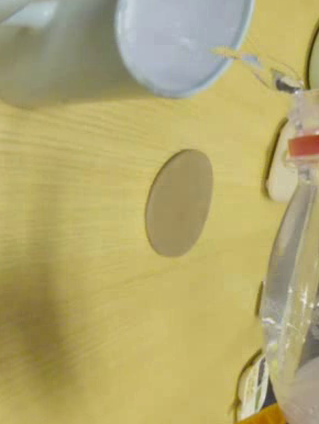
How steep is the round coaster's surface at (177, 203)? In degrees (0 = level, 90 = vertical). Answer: 0°
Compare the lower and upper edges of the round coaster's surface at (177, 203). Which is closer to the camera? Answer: upper
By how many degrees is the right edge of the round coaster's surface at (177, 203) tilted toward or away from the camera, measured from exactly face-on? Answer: 52° away
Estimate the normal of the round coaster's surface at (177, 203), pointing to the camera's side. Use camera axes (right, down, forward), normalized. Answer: (0.75, 0.19, -0.64)
